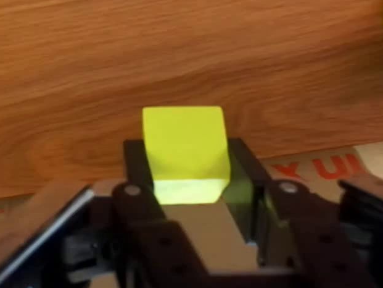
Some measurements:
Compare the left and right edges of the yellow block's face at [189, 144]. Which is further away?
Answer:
the right edge
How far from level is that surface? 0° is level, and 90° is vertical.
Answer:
62 deg
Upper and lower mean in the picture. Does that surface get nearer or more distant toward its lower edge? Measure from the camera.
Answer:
nearer
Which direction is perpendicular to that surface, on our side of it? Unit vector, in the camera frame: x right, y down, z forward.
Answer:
[0.17, -0.55, -0.82]
